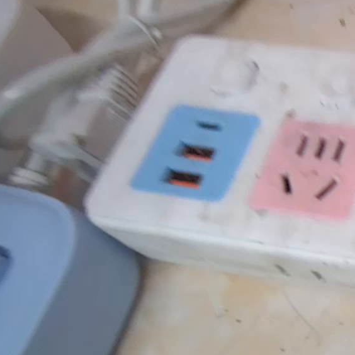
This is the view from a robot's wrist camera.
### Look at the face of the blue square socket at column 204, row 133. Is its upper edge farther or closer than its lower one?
Farther.

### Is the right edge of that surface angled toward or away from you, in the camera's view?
Toward.

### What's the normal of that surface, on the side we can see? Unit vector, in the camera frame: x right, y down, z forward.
[-0.54, -0.55, -0.64]

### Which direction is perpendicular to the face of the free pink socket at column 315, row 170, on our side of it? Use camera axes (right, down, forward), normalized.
[-0.55, -0.54, -0.64]

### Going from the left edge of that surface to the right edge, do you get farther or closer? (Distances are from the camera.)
Closer.

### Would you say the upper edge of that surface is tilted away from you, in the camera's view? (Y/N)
Y

